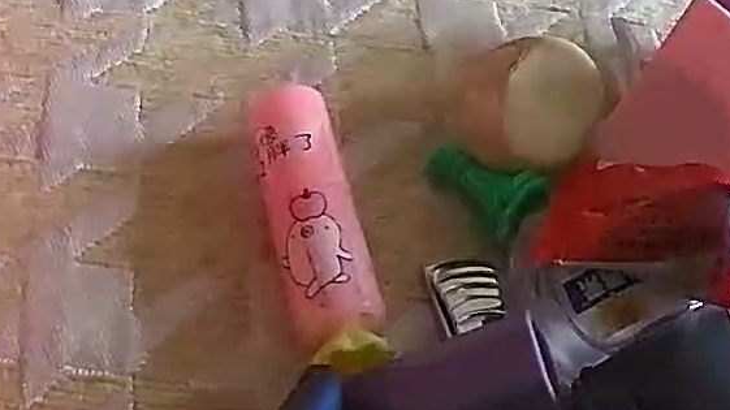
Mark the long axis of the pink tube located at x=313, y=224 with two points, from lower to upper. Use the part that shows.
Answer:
x=349, y=364 and x=280, y=84
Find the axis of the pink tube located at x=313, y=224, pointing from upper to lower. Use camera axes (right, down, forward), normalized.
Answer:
[0.23, 0.85, -0.48]
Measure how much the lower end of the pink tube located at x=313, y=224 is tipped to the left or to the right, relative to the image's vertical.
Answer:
Right by 14°.
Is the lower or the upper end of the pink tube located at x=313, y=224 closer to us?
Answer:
Lower.
